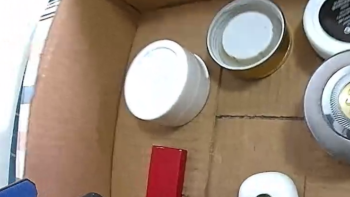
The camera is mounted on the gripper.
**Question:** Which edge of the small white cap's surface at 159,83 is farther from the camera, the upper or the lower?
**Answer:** Upper.

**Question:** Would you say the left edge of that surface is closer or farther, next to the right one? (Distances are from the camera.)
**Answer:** Farther.

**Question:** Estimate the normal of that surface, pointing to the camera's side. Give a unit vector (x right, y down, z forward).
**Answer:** [-0.54, -0.25, -0.80]

